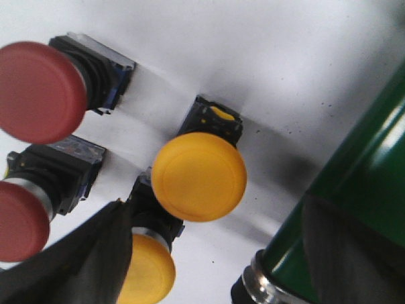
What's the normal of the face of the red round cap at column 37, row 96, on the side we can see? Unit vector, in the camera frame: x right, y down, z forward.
[-0.08, 0.31, -0.95]
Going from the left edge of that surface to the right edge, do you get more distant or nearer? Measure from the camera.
nearer
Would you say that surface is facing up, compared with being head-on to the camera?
no
